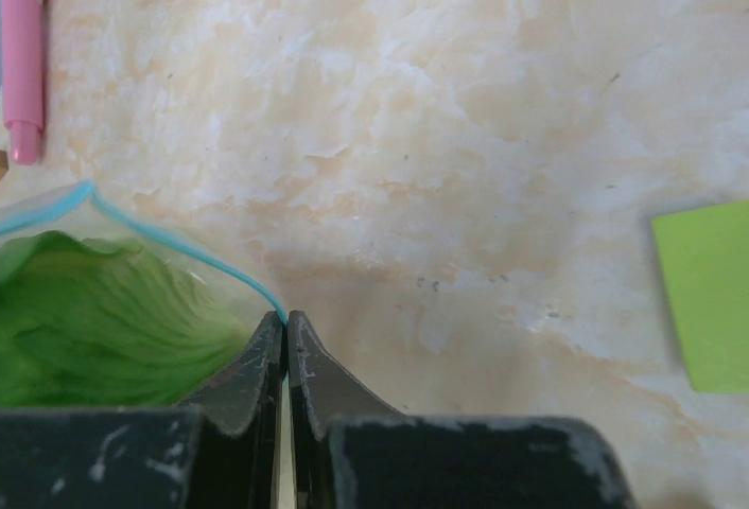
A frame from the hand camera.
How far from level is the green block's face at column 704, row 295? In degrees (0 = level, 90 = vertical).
2 degrees

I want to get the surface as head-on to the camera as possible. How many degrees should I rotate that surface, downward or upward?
turn it 2 degrees down

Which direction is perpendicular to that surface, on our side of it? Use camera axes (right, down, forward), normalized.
[-0.46, -0.11, -0.88]

